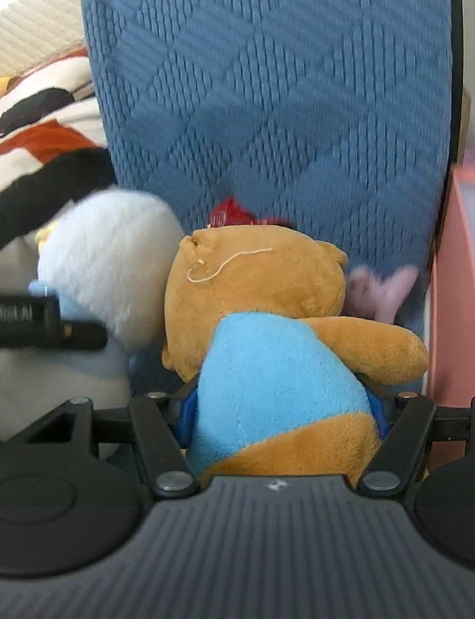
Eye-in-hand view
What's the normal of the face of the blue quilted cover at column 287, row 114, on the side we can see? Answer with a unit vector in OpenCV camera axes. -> x=-0.42, y=0.67, z=-0.61
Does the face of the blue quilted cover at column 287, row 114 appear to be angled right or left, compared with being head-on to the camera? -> Left
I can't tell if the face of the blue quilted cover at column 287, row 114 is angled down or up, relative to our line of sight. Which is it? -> Down
